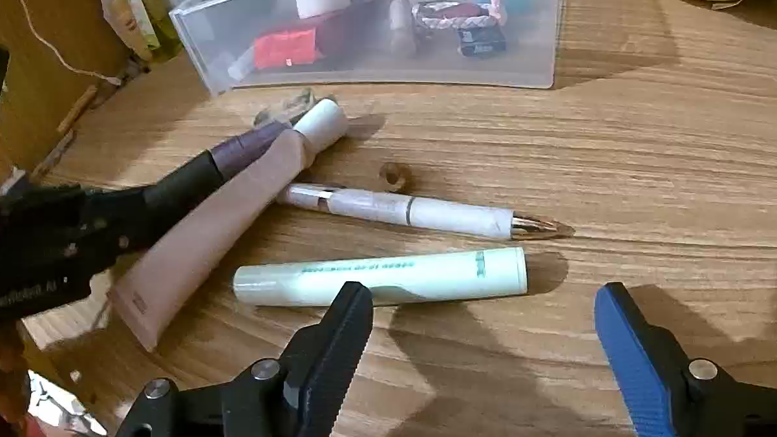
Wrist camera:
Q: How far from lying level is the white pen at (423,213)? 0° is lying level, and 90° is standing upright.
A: 0°
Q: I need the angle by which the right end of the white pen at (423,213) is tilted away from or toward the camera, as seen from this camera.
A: 23° toward the camera
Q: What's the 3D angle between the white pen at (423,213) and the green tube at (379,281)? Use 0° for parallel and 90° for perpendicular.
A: 15°
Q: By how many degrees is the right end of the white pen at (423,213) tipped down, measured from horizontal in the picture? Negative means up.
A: 8
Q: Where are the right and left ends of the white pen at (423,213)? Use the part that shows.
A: (568,231) and (279,192)
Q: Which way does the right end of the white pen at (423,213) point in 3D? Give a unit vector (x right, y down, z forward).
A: (0.90, 0.13, -0.42)
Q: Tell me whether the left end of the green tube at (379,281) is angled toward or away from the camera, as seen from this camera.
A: Away from the camera
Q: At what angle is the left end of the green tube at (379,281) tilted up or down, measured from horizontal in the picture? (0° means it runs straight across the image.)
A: 3° down
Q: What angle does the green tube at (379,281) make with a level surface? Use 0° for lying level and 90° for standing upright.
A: 1°
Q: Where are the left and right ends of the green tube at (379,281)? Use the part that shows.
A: (232,283) and (528,270)
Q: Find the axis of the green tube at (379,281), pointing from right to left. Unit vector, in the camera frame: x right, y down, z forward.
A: (-0.95, 0.09, 0.30)
